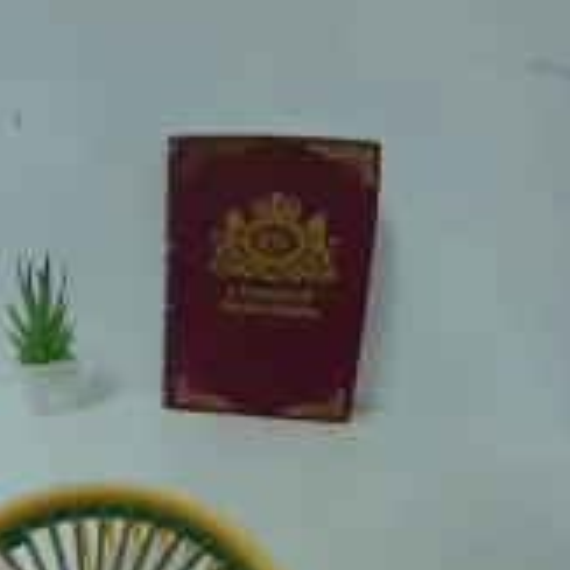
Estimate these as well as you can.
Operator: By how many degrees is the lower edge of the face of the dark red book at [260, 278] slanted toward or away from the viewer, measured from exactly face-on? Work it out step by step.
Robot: Normal (right, down, forward): (0.03, 0.10, -0.99)
Result: away from the viewer by 5 degrees
